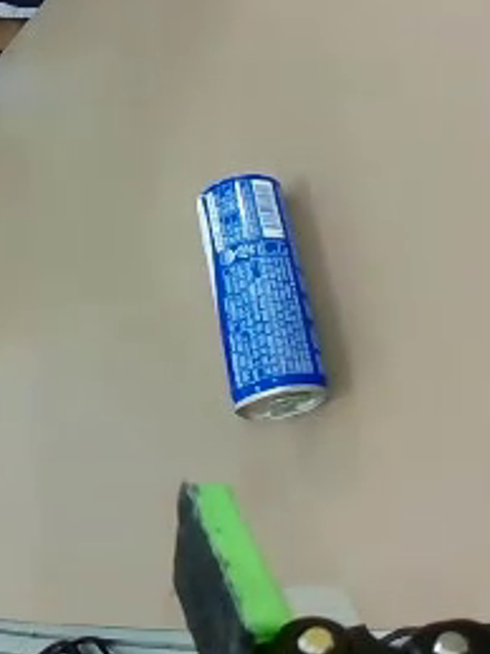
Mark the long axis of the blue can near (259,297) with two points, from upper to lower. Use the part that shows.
(234,177) and (281,418)
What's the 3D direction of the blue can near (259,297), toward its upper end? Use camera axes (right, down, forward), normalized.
(-0.17, -0.93, 0.33)
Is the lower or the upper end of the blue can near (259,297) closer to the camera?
lower
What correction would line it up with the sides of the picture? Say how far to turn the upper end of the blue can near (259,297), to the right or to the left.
turn it 11° right
